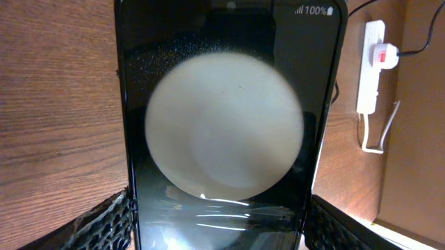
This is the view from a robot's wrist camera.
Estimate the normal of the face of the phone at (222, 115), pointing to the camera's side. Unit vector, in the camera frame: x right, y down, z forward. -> [0.01, 0.29, -0.96]
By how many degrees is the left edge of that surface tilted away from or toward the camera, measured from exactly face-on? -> 0°
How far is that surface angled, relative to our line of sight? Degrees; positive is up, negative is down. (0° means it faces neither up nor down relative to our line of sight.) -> -15
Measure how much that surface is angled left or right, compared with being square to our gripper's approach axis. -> 1° right
